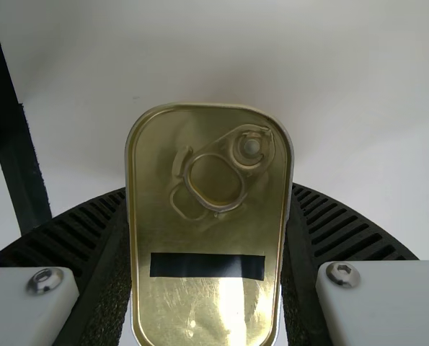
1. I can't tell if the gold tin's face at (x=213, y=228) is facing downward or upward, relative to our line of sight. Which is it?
Downward.
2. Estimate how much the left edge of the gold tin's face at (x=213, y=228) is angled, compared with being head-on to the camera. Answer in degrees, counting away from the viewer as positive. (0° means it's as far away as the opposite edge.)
1
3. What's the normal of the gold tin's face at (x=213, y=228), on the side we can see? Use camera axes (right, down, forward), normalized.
x=-0.02, y=0.13, z=-0.99
